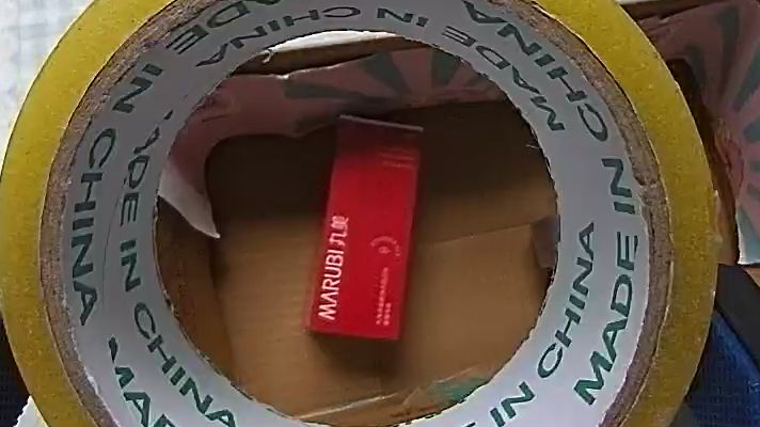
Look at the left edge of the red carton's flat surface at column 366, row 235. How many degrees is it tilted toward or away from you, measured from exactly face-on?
8° toward

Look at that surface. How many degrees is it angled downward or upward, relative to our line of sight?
4° up

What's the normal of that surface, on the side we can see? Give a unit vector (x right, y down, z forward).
(0.16, -0.10, -0.98)

